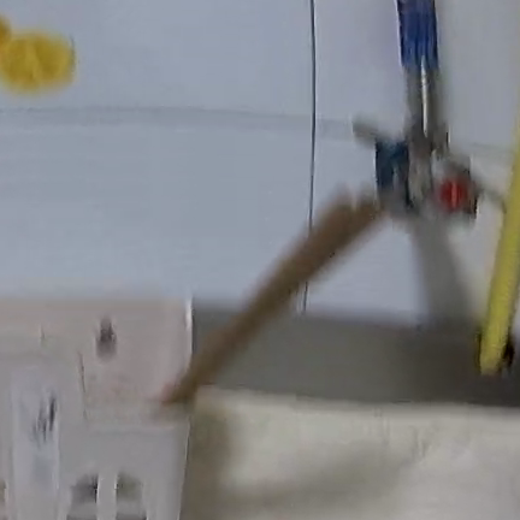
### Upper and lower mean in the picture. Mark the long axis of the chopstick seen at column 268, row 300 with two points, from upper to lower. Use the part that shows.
column 369, row 193 and column 165, row 407

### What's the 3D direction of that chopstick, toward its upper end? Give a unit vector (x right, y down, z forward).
x=0.62, y=-0.68, z=-0.41

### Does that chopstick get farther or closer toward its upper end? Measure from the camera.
Closer

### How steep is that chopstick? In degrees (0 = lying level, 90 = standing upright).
52°

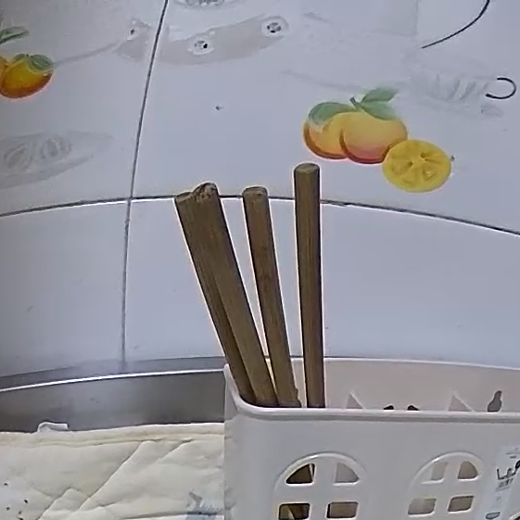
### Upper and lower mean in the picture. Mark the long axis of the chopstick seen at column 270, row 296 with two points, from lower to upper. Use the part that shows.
column 288, row 407 and column 254, row 186

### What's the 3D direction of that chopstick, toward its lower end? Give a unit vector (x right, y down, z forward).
x=0.15, y=0.83, z=0.54

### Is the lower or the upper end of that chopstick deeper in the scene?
Lower

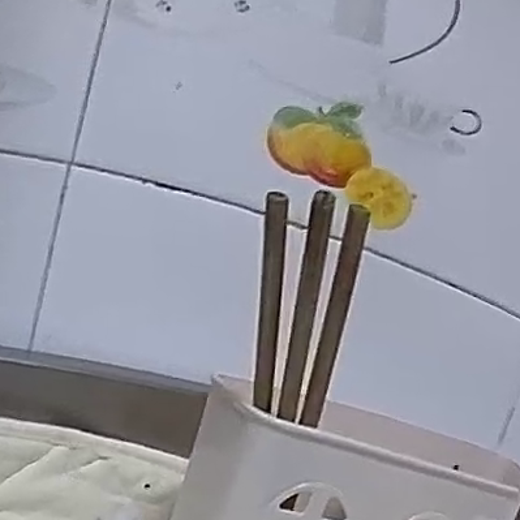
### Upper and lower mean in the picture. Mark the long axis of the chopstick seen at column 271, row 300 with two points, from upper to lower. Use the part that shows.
column 277, row 191 and column 261, row 410

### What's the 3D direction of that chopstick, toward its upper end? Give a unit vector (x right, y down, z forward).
x=0.07, y=-0.88, z=-0.47

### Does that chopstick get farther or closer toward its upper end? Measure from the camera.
Closer

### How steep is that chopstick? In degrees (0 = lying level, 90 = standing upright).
61°

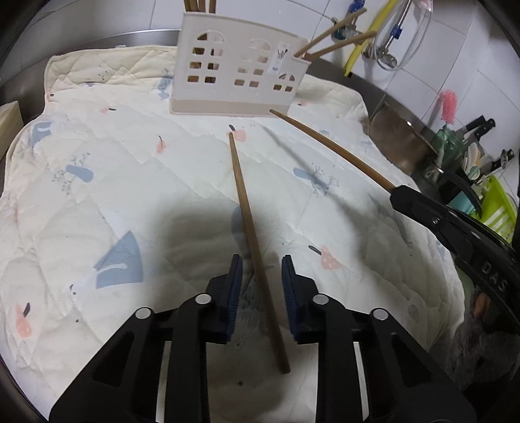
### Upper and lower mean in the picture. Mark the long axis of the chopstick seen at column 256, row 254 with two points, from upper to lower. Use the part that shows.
column 230, row 132 and column 285, row 373

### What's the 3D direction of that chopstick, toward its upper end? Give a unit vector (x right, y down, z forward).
x=-0.21, y=-0.81, z=0.54

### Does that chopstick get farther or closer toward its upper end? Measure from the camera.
Farther

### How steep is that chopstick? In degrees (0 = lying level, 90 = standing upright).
0°

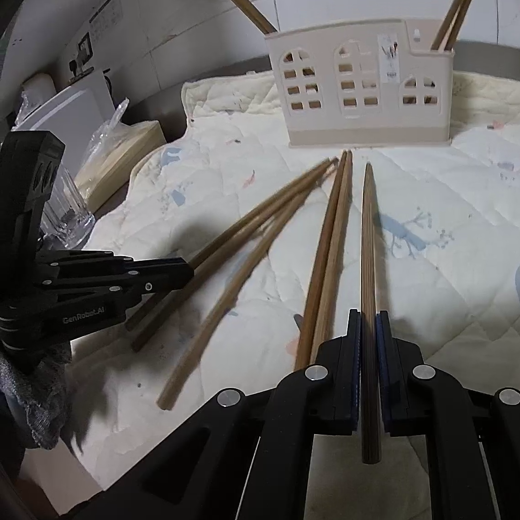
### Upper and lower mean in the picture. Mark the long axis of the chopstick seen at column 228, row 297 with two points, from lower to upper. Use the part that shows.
column 163, row 410 and column 306, row 189

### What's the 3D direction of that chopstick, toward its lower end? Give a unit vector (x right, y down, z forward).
x=-0.52, y=0.72, z=-0.46

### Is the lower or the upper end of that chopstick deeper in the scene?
Upper

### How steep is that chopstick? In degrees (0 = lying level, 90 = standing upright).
0°

